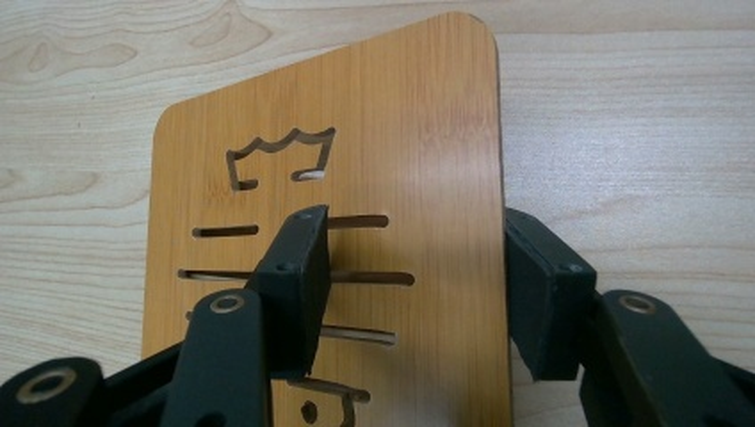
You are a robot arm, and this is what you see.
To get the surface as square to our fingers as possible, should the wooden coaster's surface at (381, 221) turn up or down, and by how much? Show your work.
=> Normal (right, down, forward): (-0.43, -0.11, -0.89)
Fingers: (-0.01, -0.31, 0.95)
Result: turn it 25 degrees down
